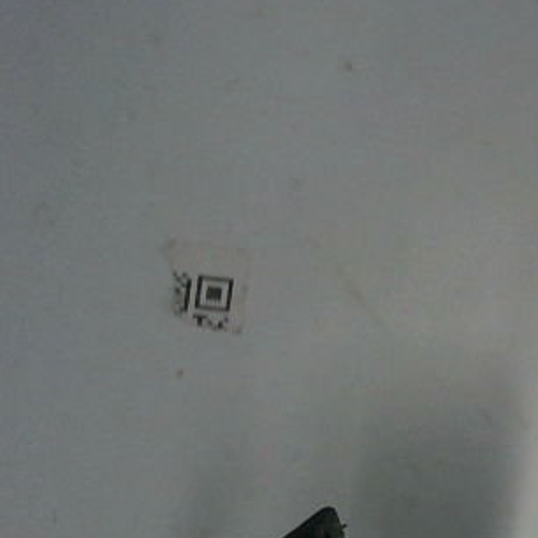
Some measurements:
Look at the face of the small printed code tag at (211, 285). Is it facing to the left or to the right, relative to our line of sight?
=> to the left
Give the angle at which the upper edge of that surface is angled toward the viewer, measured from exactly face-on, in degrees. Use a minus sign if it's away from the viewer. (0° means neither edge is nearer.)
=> -12
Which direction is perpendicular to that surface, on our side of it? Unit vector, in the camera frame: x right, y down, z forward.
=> (-0.28, -0.23, -0.93)
